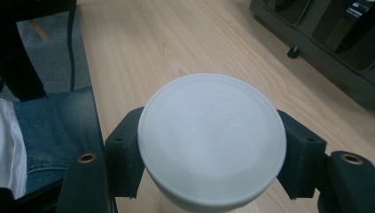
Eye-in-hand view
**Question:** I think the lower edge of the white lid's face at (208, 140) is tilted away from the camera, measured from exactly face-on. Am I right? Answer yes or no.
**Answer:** no

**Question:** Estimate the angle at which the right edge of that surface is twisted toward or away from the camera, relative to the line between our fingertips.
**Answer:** toward the camera by 1 degree

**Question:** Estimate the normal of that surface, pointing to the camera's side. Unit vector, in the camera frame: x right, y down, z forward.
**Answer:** x=-0.01, y=-0.59, z=-0.81

